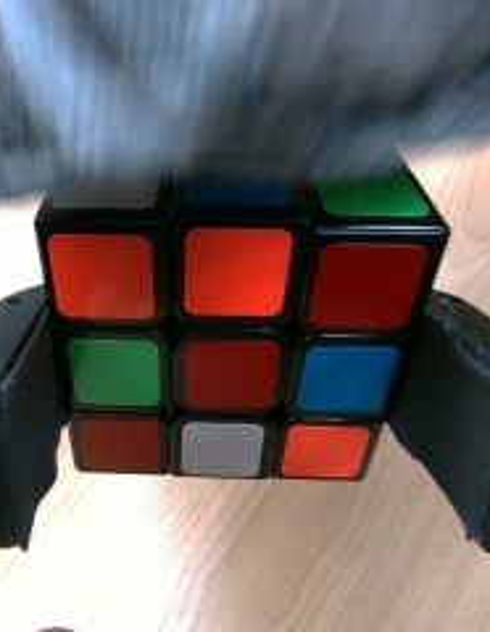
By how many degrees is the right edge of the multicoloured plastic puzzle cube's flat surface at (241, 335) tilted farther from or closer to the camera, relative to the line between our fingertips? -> closer by 5°
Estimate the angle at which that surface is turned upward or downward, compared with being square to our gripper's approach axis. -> down by 14°
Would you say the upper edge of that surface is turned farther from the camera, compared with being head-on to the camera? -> no
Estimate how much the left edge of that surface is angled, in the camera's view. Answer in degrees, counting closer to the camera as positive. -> 2
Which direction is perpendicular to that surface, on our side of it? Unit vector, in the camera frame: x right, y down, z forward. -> (0.03, 0.52, -0.85)
